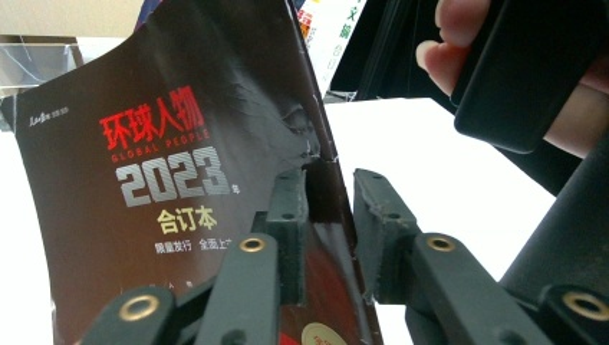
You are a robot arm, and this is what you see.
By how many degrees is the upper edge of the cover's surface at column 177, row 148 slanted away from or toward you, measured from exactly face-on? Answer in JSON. {"direction": "toward", "degrees": 5}
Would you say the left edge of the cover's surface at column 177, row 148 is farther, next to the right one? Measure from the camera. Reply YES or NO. YES
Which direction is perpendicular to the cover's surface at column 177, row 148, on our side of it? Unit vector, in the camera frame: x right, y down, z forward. (-0.33, 0.12, -0.94)
